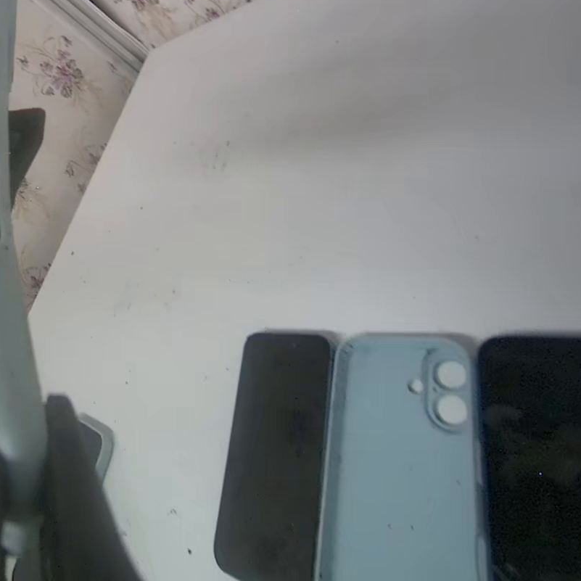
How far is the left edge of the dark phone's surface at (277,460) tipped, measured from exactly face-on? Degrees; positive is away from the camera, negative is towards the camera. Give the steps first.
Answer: Normal (right, down, forward): [-0.56, -0.39, -0.73]
Result: 36
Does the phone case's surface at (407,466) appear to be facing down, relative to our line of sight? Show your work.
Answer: Normal (right, down, forward): [-0.56, -0.41, -0.72]
Result: No
